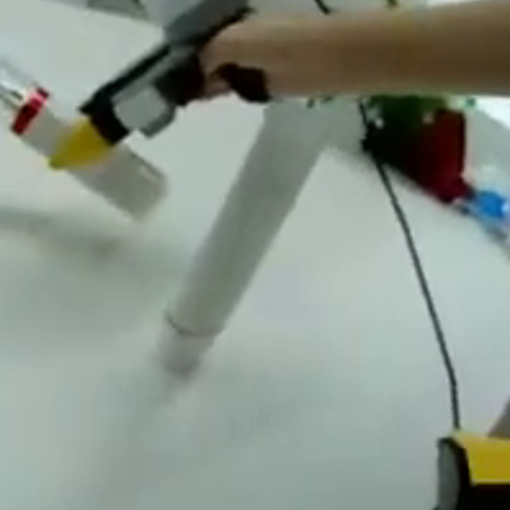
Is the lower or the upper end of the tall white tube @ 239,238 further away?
Lower
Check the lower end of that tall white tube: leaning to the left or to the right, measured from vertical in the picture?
Left
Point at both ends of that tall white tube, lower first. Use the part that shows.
167,365 and 307,108
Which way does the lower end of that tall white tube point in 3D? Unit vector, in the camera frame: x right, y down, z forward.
[-0.45, 0.79, 0.41]
